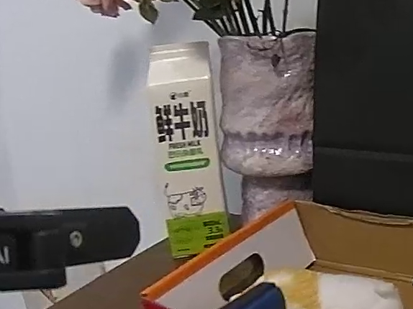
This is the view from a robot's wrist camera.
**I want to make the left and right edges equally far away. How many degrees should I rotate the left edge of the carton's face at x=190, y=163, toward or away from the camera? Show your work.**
Normal (right, down, forward): x=-0.04, y=0.22, z=-0.97
Result: Turn it toward the camera by 4°

